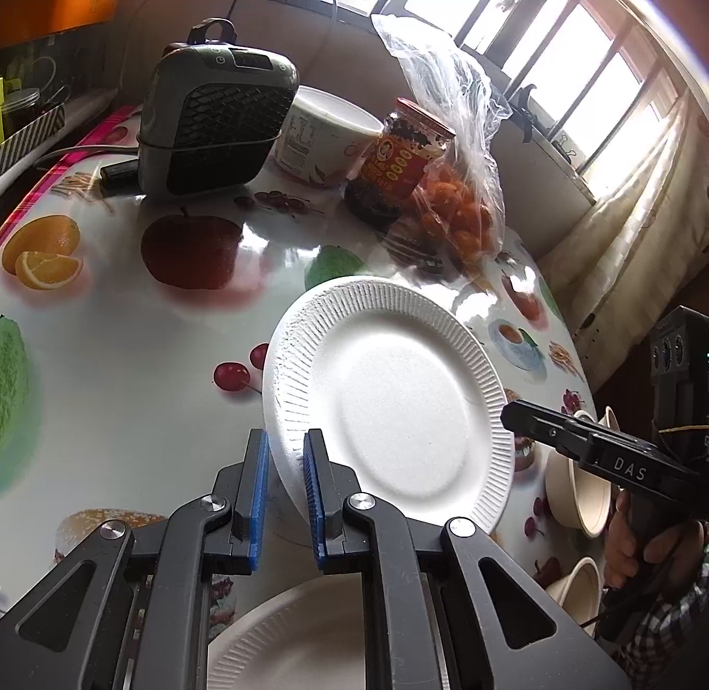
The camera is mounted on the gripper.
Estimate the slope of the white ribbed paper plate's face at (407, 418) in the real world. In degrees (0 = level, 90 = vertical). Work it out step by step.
Normal (right, down, forward): [0.46, -0.46, -0.76]
Up: [0.48, -0.49, -0.73]
Result: 3 degrees
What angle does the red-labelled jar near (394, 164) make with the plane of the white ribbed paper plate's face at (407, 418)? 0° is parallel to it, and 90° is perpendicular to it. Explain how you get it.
Ends: lower (360, 220); upper (427, 110)
Axis, upper to lower (right, down, forward): [-0.47, 0.51, 0.72]
Other normal: [0.46, -0.46, -0.76]
Result: 86 degrees
